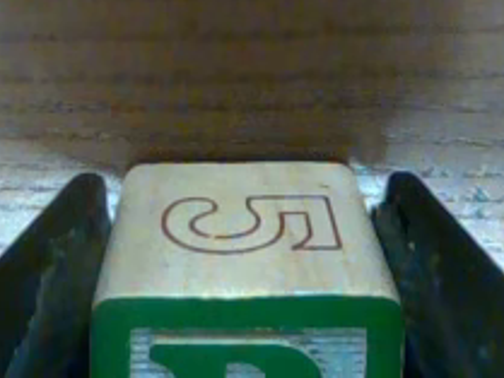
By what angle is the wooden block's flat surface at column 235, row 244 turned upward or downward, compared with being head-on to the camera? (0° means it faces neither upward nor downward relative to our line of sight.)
59° upward
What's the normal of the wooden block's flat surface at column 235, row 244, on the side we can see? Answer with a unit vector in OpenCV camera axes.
x=-0.02, y=-0.89, z=-0.46
